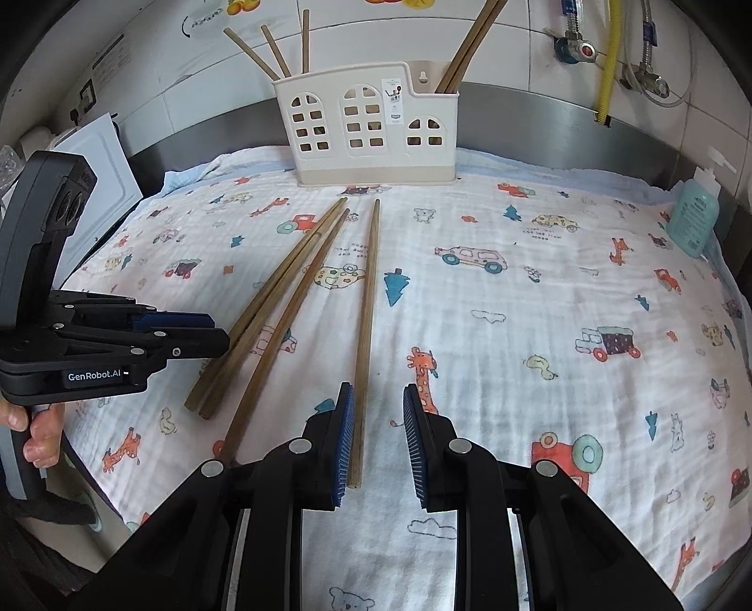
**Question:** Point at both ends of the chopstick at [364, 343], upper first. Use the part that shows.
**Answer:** [377, 198] and [354, 487]

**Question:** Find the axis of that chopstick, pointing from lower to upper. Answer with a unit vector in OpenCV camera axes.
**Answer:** (0.04, -0.76, 0.65)

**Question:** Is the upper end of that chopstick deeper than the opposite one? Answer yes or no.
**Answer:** yes

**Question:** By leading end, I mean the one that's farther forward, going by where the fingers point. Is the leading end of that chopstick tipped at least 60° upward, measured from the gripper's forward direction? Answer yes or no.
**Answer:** no

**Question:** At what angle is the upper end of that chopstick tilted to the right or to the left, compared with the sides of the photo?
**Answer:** right by 5°

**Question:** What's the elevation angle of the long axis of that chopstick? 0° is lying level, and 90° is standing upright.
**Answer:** 1°

